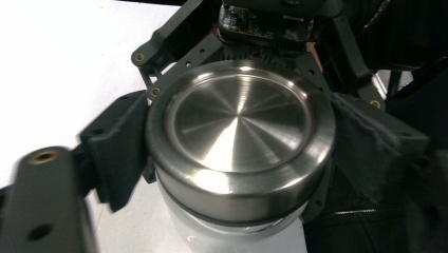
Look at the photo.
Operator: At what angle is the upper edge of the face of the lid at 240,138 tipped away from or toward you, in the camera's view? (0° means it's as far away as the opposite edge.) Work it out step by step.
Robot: Normal (right, down, forward): x=-0.03, y=-0.62, z=-0.79
Result: away from me by 35 degrees
